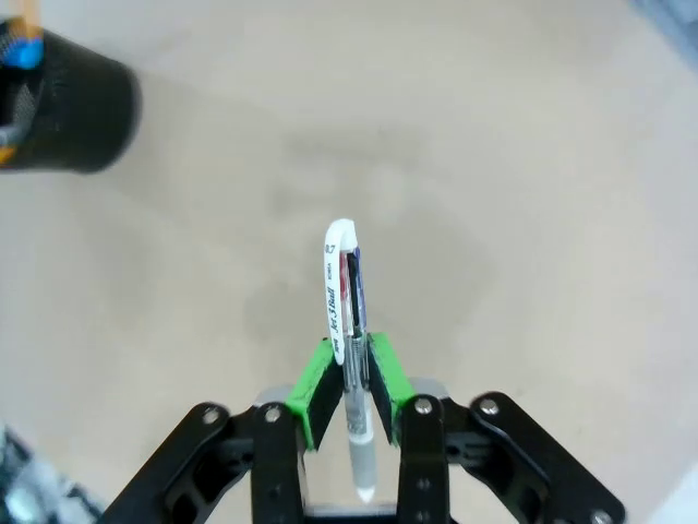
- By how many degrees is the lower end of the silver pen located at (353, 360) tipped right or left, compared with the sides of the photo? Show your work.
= Ends: lower (369, 501); upper (336, 220)
Result: right by 7 degrees
